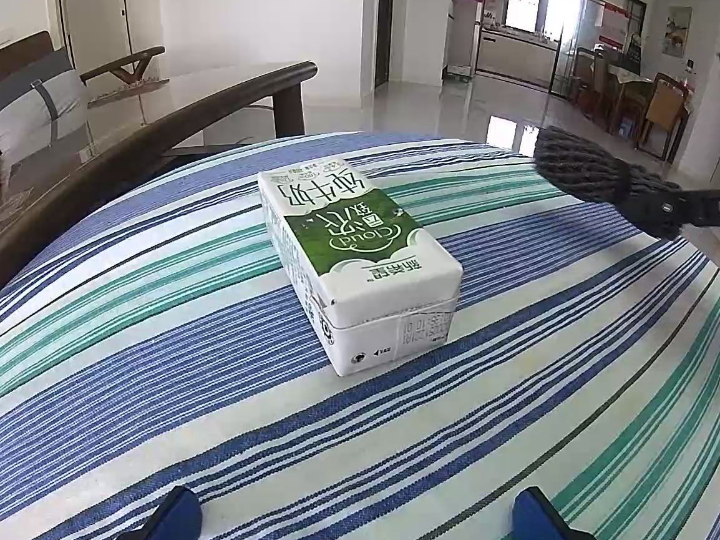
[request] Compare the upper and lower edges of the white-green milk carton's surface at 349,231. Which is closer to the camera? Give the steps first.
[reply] Normal (right, down, forward): [-0.02, -0.79, -0.61]
Result: Lower
